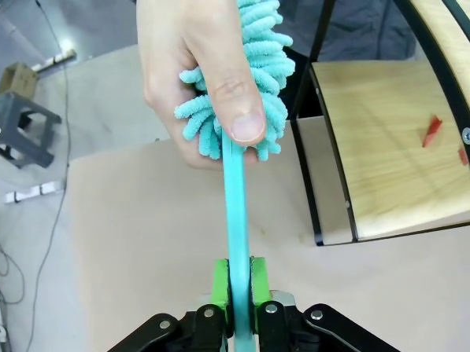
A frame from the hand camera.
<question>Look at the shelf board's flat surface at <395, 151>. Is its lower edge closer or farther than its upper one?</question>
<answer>closer</answer>
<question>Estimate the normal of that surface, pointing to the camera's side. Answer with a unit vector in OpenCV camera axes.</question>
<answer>(-0.04, -0.26, -0.97)</answer>
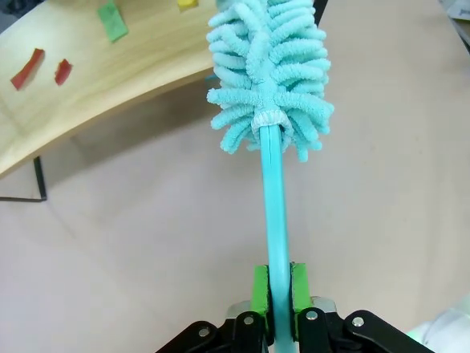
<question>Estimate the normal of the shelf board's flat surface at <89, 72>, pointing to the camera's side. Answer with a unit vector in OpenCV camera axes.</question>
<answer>(-0.04, -0.10, -0.99)</answer>
